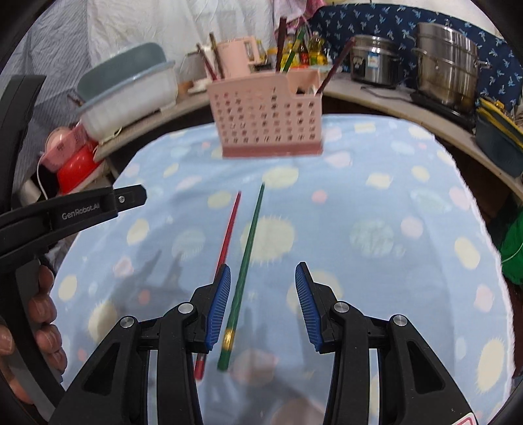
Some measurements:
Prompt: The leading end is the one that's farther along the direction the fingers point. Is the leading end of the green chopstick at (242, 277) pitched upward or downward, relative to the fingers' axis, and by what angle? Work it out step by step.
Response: Ends: upper (263, 183); lower (222, 370)
Axis, lower to upper (right, down, forward): x=0.15, y=-0.70, z=0.69
Fingers: x=0.01, y=-0.22, z=0.98
Result: up by 33 degrees

